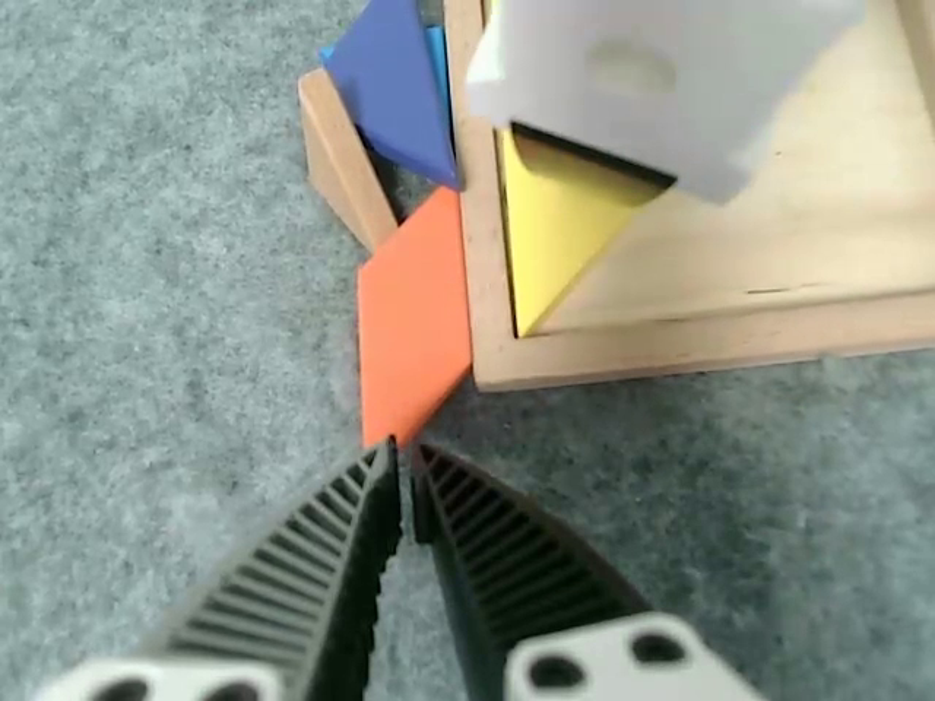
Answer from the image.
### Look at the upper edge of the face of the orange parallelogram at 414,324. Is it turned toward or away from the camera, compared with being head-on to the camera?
away

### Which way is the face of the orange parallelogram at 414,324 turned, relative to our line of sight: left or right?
left

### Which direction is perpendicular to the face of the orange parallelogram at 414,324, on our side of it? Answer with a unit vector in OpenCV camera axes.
[-0.09, -0.18, -0.98]

